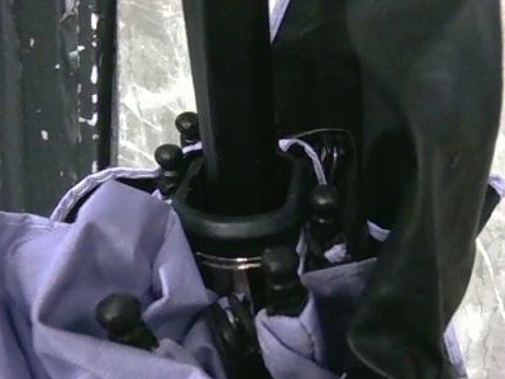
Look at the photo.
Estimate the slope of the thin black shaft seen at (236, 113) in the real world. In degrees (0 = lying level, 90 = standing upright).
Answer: 1°
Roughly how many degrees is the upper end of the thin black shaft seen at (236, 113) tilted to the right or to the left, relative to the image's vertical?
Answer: left by 3°
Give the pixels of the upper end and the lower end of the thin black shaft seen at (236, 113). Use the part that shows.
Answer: (230, 0) and (242, 215)
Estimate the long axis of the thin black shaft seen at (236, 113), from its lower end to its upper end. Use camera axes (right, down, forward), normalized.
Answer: (-0.04, -0.99, -0.14)
